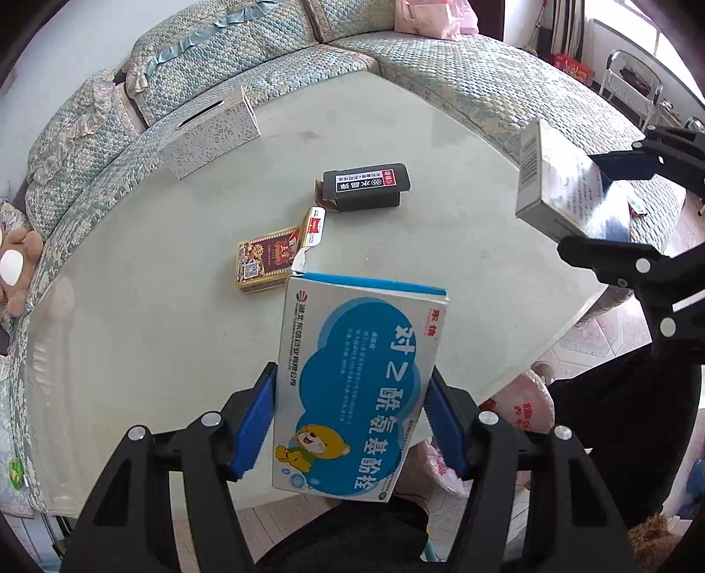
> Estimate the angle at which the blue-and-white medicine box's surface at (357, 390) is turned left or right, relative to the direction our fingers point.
left by 3°
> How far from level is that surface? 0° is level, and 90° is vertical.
30°
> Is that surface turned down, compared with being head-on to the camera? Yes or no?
yes
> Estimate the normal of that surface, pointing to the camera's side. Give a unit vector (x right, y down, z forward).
[-0.02, 0.07, -1.00]
